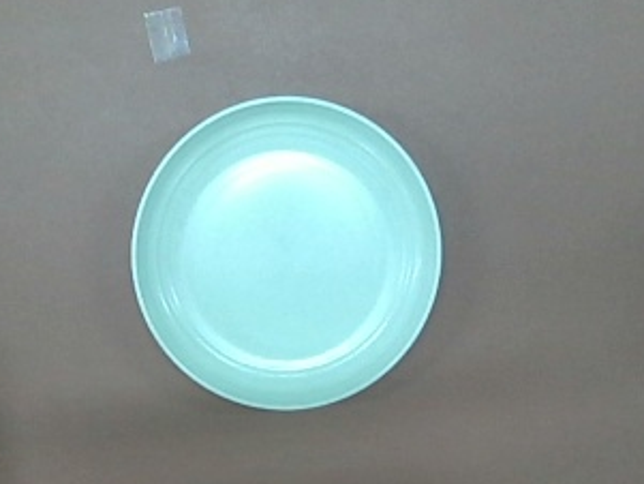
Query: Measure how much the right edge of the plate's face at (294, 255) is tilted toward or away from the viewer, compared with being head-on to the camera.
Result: Away from the viewer by 2 degrees
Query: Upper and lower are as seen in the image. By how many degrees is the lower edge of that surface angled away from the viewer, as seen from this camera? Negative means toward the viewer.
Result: 2
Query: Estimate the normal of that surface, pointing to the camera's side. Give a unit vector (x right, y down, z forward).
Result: x=0.07, y=0.03, z=-1.00
